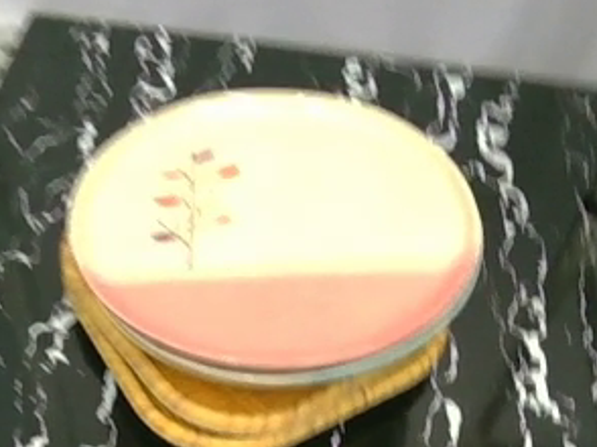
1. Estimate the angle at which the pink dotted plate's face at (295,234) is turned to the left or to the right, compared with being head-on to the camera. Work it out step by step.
Normal (right, down, forward): x=0.02, y=-0.74, z=-0.67
Result: 2 degrees right
